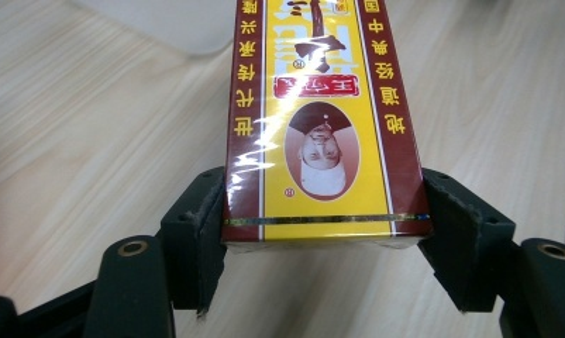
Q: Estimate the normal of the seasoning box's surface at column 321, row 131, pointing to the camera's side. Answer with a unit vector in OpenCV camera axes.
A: [-0.02, -0.39, -0.92]
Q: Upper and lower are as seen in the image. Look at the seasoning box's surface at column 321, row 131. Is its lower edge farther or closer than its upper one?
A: closer
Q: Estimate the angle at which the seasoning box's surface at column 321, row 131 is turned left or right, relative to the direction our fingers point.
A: 1 degree right
